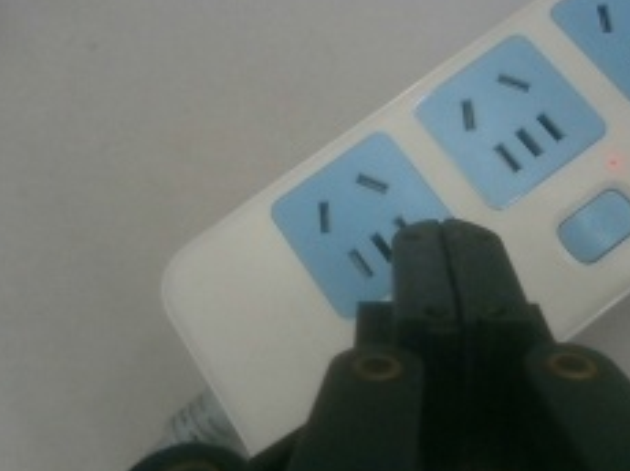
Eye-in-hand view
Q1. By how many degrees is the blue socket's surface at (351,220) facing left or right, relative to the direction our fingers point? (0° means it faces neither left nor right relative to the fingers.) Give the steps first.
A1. Normal (right, down, forward): x=-0.21, y=-0.24, z=-0.95
Fingers: x=0.11, y=-0.32, z=0.94
Result: left by 7 degrees

